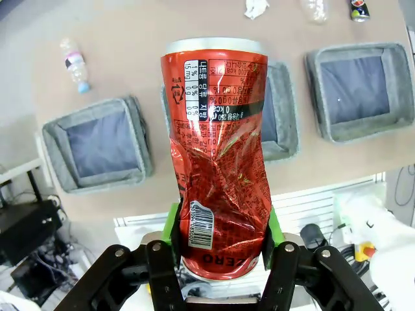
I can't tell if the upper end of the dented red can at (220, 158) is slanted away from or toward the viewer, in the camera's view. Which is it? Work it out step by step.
Ends: upper (215, 37); lower (223, 279)
Axis, lower to upper (right, down, forward): (-0.05, -0.94, -0.33)
Result: Toward.
